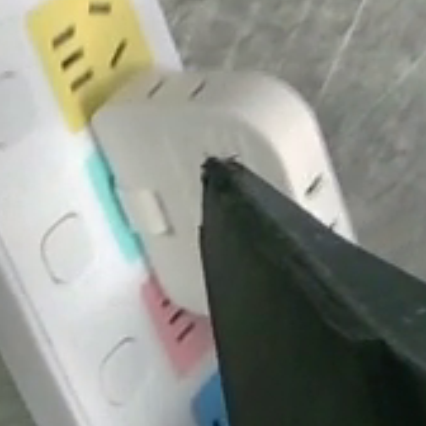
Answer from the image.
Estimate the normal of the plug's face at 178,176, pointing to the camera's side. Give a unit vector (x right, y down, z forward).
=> [-0.51, 0.55, -0.66]
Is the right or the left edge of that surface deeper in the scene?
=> Left
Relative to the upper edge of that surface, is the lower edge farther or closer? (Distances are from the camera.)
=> Farther
